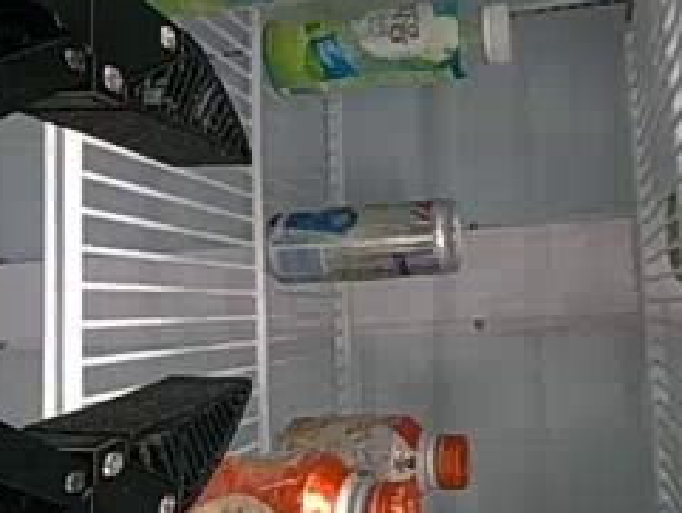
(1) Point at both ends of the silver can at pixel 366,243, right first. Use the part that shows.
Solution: 460,236 and 268,250
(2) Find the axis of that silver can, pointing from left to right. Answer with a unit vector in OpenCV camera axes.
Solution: (0.94, -0.07, -0.34)
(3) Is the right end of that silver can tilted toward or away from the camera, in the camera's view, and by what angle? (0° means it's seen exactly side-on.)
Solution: 18 degrees toward.
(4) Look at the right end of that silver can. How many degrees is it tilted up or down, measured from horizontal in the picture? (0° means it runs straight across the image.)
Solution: 4 degrees up.
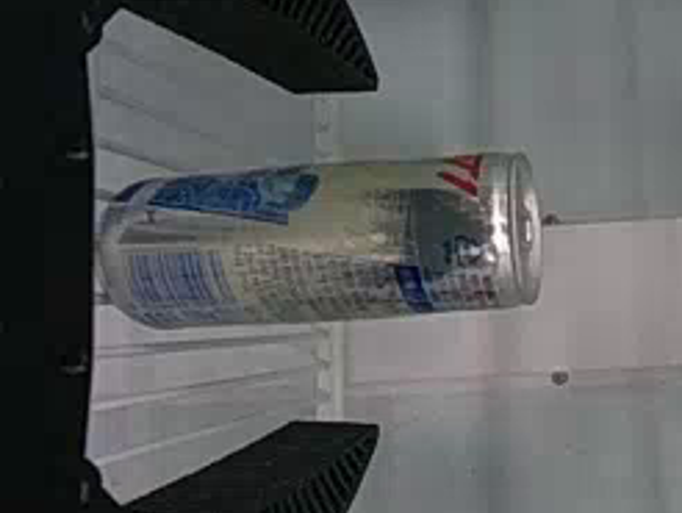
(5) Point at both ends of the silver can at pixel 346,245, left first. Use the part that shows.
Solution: 99,260 and 540,233
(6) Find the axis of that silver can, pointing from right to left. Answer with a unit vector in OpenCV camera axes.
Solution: (-0.91, 0.06, 0.41)
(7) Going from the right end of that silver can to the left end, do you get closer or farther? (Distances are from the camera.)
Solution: Farther.
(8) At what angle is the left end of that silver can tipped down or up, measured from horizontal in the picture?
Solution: 4 degrees down.
